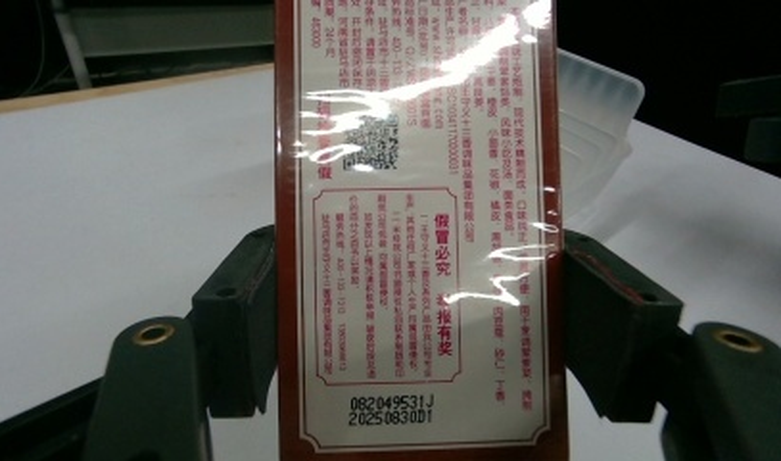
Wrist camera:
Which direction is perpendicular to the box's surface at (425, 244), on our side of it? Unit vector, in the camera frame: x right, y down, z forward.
x=0.06, y=0.01, z=-1.00
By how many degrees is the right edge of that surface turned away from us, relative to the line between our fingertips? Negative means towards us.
1
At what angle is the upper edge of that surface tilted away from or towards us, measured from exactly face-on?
Towards by 3 degrees.
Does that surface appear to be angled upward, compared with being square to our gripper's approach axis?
Yes.
